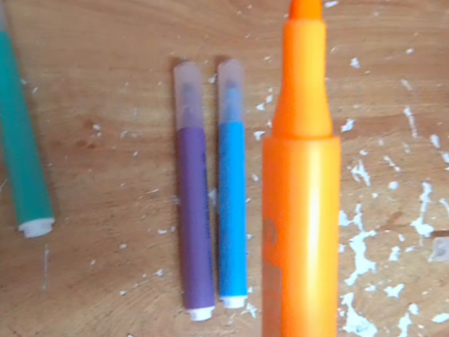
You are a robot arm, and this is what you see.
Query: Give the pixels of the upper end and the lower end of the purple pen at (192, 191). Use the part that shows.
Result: (186, 61) and (199, 320)
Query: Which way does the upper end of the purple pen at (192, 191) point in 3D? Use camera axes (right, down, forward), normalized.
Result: [-0.06, -0.97, 0.23]
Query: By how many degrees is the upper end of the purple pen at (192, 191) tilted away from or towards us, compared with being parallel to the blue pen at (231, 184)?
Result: 0 degrees
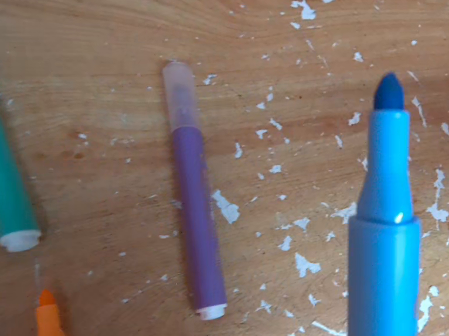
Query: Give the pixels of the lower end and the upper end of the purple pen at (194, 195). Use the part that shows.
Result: (211, 319) and (176, 61)
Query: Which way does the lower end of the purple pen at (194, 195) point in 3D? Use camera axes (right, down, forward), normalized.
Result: [0.12, 0.94, -0.32]
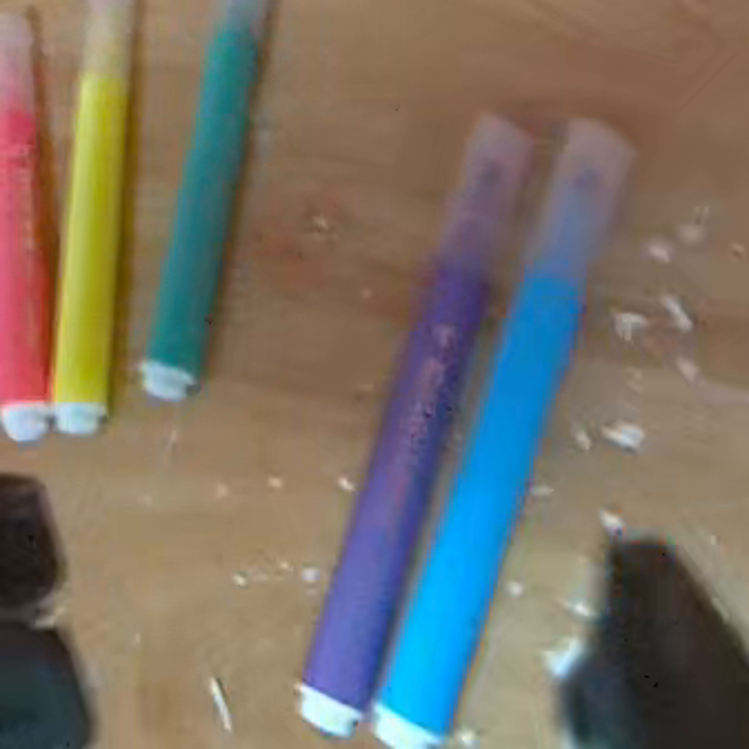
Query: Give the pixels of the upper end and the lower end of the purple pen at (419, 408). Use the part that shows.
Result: (506, 121) and (322, 730)
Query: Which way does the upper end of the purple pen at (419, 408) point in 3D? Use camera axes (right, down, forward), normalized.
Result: [0.35, -0.93, 0.13]
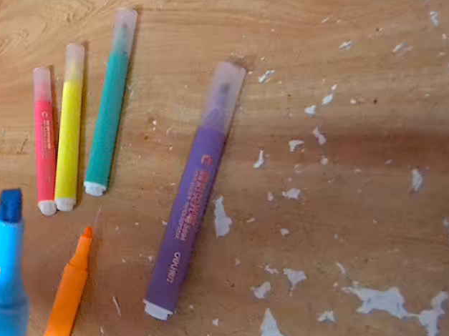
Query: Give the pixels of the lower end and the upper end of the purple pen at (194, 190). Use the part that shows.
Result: (157, 318) and (232, 62)
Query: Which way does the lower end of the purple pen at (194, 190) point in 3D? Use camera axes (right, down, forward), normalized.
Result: [-0.28, 0.94, -0.19]
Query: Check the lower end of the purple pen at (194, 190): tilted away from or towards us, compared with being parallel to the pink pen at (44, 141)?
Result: away
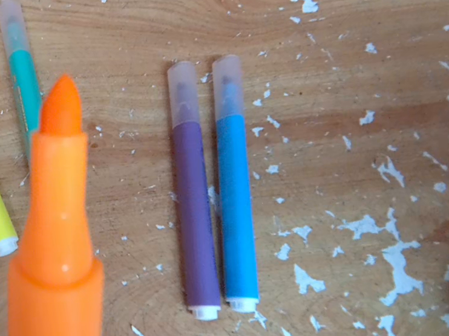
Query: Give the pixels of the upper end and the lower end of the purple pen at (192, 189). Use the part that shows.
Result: (178, 62) and (205, 320)
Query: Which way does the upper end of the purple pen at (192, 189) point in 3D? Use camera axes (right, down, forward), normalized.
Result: [-0.13, -0.95, 0.29]
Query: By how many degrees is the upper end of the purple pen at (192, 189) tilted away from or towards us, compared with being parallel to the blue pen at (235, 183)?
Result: towards by 1 degree
